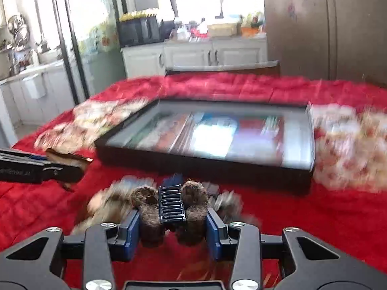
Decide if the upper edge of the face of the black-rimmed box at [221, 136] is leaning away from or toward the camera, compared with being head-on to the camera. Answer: Away.
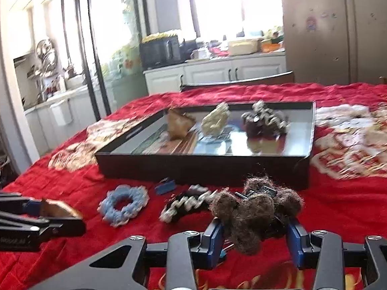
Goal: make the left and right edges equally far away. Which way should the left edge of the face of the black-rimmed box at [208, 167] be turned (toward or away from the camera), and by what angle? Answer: Turn it toward the camera by 27 degrees.
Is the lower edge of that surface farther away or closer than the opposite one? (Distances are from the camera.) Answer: Farther away.
